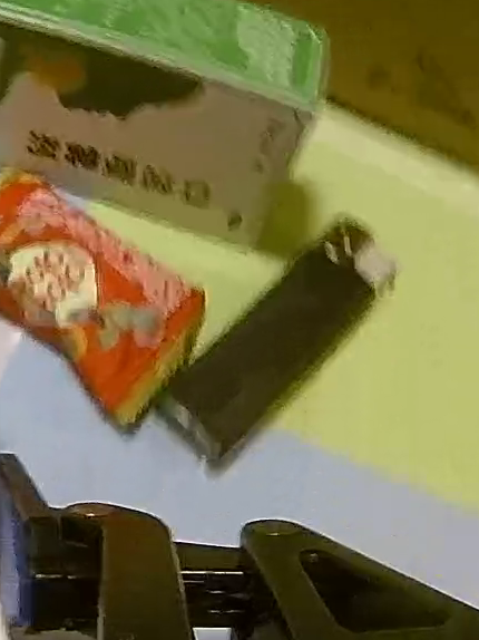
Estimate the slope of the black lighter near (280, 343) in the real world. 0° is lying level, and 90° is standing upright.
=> 0 degrees
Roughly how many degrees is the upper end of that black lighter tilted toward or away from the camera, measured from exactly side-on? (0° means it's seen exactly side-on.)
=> Away from the camera by 35 degrees
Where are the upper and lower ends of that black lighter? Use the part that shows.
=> (373, 236) and (182, 446)
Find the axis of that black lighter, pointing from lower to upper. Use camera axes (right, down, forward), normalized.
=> x=0.60, y=-0.59, z=0.54
